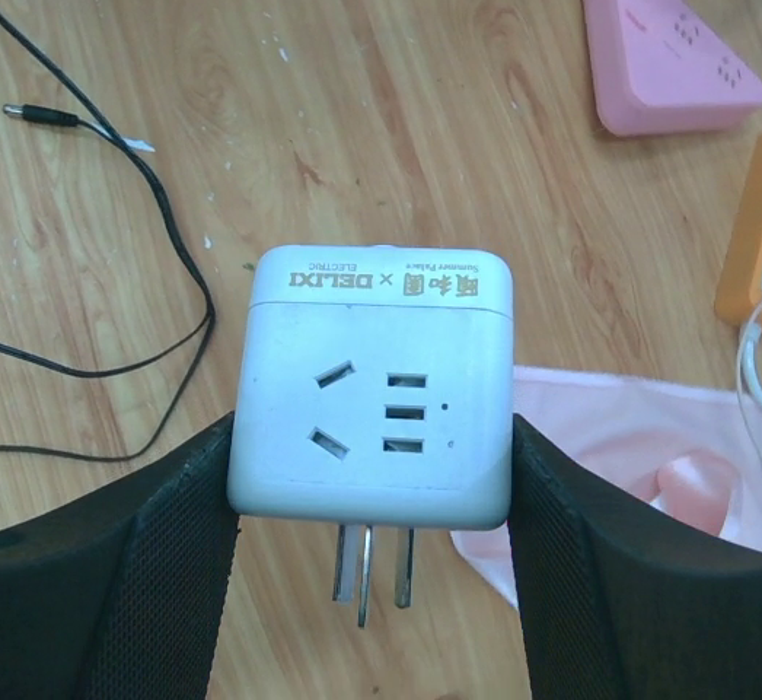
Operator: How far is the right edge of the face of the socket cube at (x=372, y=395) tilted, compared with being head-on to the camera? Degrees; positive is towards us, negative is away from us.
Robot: 6
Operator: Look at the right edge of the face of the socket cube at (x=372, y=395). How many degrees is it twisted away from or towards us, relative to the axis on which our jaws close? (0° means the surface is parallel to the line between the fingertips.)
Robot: 3° towards.
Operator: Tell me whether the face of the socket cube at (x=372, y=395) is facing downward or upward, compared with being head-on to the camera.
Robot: Up.
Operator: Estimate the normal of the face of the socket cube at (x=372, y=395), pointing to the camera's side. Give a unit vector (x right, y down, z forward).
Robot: x=-0.09, y=-0.21, z=-0.97
